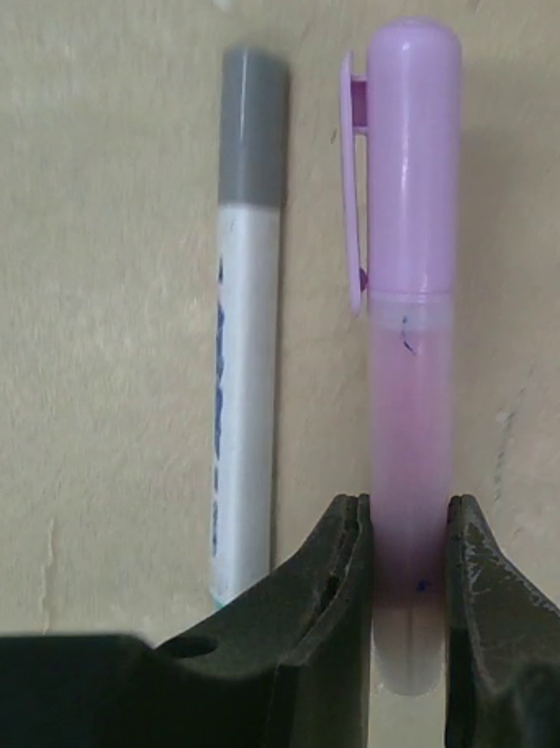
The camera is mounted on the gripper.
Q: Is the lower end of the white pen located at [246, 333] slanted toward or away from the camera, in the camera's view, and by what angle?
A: 7 degrees away
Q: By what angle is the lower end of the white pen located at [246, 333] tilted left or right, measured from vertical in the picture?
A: 1 degree left
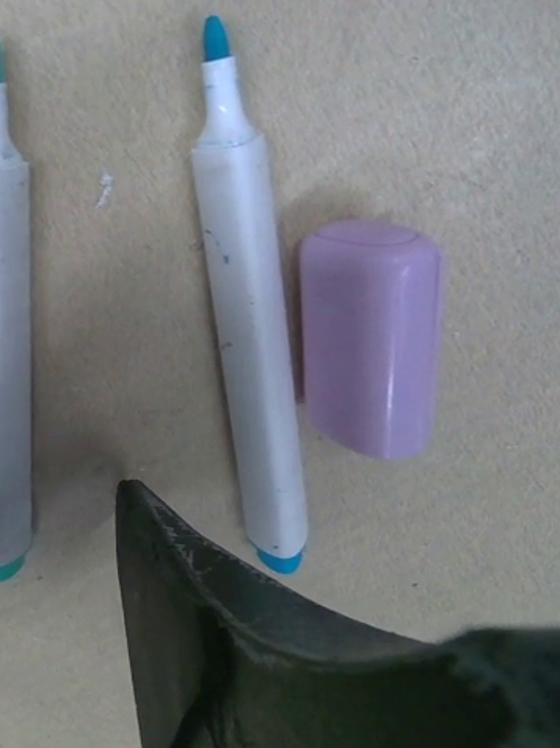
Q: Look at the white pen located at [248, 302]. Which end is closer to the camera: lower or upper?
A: upper
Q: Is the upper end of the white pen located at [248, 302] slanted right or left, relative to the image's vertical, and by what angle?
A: 7 degrees left
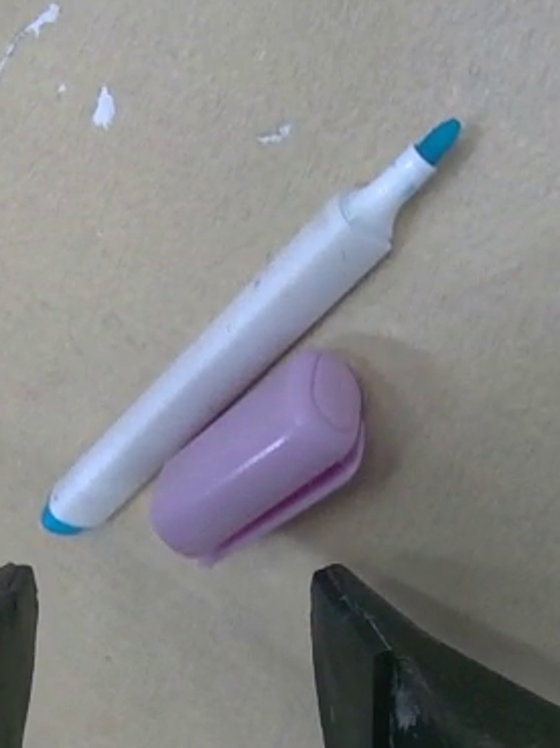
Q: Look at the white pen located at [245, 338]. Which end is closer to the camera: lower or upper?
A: upper
